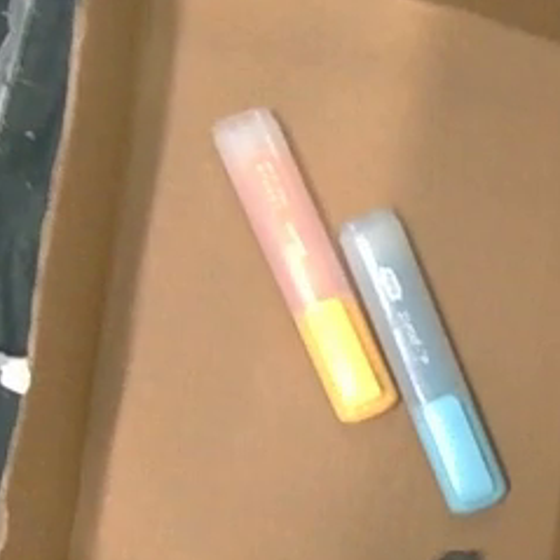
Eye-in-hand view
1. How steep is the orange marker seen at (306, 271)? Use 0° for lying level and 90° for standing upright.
1°
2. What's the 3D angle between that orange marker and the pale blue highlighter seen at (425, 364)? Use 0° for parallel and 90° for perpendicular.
6°
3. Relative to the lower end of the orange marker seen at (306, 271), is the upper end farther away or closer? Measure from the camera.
farther away
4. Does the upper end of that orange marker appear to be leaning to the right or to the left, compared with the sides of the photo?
left
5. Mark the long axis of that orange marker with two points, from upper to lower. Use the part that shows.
(235, 115) and (372, 416)
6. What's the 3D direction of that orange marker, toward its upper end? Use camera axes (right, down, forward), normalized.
(-0.38, -0.91, 0.17)
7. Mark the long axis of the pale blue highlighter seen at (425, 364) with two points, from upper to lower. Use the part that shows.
(367, 213) and (481, 509)
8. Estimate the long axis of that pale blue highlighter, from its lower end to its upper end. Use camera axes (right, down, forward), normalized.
(-0.31, -0.91, 0.26)
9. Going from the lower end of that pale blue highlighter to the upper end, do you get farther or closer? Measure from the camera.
farther
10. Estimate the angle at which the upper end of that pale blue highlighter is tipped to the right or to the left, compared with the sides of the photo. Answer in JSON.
{"direction": "left", "degrees": 21}
